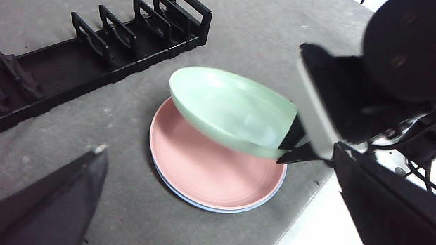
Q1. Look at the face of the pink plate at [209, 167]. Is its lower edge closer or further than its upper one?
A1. Closer.

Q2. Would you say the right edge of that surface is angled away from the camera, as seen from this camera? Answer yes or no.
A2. Yes.

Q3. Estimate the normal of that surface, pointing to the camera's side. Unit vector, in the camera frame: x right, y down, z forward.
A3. [0.22, -0.61, -0.76]

